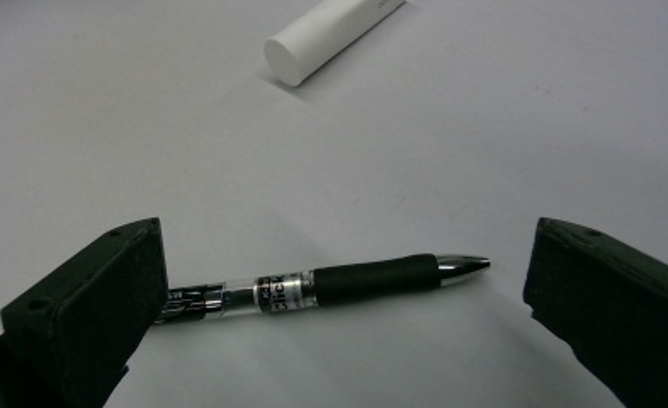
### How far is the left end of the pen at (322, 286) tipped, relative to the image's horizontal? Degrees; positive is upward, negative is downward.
-8

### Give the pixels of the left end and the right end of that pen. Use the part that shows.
(156, 308) and (489, 264)

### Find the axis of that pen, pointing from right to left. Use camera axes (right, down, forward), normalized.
x=-0.99, y=0.15, z=0.02

